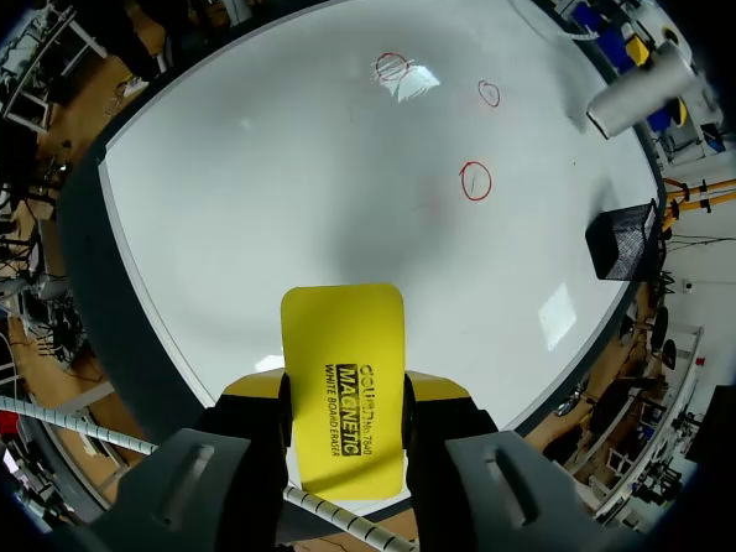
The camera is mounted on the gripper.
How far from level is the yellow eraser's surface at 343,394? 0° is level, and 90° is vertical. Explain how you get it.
Normal (right, down, forward): x=0.04, y=-0.10, z=-0.99
Up: x=0.10, y=0.04, z=-0.99
Result: 9°
